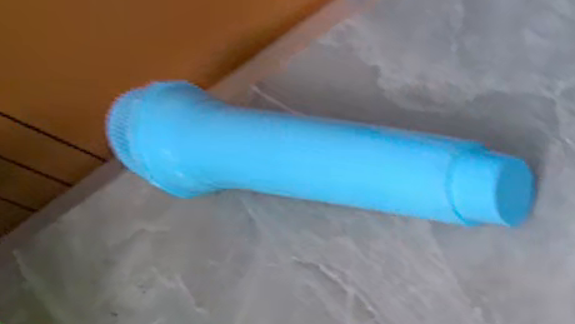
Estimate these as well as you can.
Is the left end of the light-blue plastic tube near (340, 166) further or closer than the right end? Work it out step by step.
Ends: left (108, 129); right (534, 197)
Axis, right to left (right, down, forward): (-0.62, -0.06, 0.78)
Result: further
